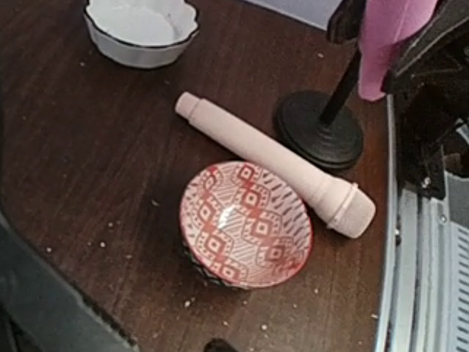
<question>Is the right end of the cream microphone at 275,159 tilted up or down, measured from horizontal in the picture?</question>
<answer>down</answer>
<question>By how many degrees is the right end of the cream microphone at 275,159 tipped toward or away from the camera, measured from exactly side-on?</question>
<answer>toward by 7°</answer>
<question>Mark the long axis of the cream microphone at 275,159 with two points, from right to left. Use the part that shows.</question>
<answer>370,222 and 178,100</answer>
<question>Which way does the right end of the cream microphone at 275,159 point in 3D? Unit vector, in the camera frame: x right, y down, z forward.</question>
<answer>[0.83, 0.53, -0.17]</answer>
